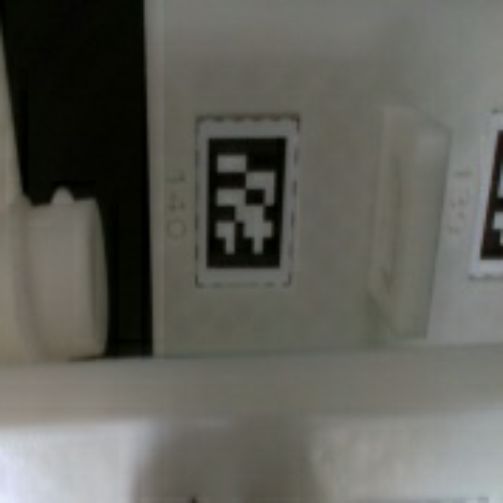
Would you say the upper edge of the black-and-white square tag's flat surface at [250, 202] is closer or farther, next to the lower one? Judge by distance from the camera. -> Closer.
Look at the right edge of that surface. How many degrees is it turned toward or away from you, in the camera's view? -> Away by 8°.
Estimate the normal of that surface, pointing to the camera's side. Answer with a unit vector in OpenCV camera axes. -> [0.13, 0.32, -0.94]
